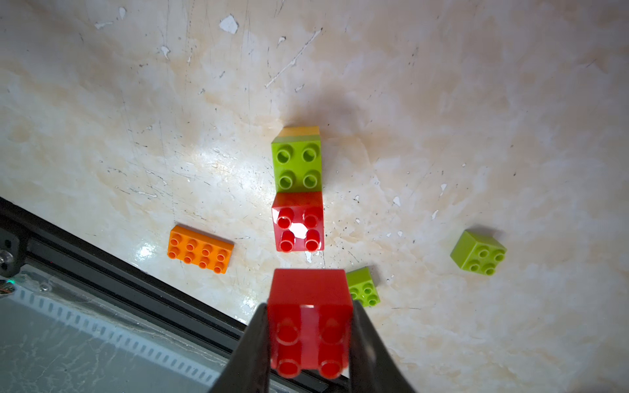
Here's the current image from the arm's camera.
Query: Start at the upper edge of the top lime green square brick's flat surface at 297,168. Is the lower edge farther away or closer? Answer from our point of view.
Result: Farther away.
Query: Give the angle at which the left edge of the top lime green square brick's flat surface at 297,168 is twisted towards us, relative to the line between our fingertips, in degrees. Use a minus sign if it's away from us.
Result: 0
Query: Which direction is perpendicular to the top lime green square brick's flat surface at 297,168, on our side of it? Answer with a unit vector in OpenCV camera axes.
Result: x=0.02, y=0.33, z=-0.95
